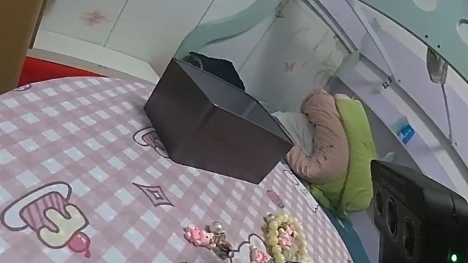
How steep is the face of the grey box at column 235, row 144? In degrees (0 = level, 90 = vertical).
89 degrees
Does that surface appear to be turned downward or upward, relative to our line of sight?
down
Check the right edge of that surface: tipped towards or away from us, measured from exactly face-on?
away
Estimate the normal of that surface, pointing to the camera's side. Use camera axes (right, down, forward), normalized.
(0.46, 0.63, -0.63)
